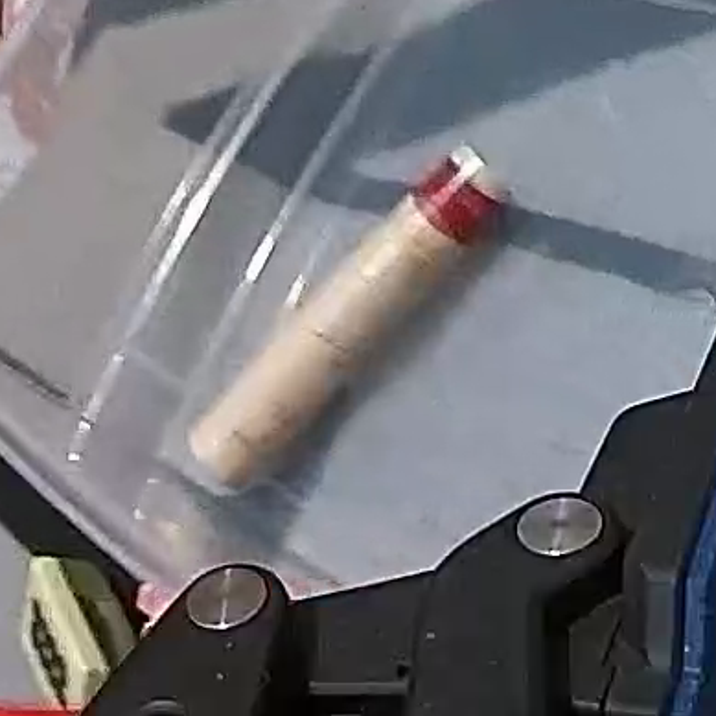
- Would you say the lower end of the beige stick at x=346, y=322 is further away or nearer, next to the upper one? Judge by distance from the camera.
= Further away.
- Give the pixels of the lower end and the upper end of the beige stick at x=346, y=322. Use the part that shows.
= x=210, y=478 and x=489, y=168
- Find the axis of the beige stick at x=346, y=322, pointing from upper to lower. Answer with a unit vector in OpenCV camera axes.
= x=-0.68, y=0.71, z=0.18
